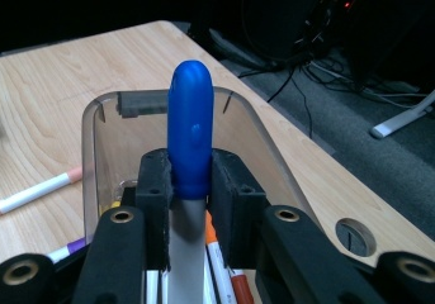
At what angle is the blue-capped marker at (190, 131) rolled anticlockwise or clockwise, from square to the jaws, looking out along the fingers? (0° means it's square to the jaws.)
0°
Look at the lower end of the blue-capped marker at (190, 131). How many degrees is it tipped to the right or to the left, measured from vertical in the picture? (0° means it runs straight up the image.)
1° left
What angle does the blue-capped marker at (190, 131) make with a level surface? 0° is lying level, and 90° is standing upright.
45°
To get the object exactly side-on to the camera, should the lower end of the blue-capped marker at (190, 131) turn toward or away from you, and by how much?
Turn it 4° toward me
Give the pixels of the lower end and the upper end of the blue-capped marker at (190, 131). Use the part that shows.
(189, 198) and (191, 61)
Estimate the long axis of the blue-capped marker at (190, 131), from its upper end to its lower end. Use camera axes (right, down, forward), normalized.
(-0.03, 0.99, 0.13)
